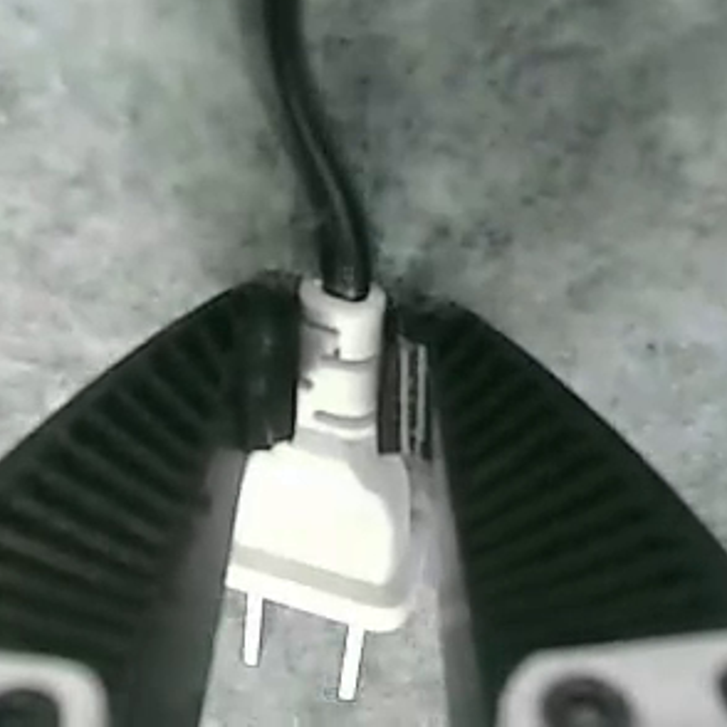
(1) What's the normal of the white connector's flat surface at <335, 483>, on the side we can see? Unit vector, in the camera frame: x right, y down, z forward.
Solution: (-0.15, 0.54, -0.82)
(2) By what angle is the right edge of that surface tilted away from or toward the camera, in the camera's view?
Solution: 13 degrees toward.
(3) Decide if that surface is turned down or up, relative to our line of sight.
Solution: Down.
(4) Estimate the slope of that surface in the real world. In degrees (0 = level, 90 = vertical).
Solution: 17 degrees.
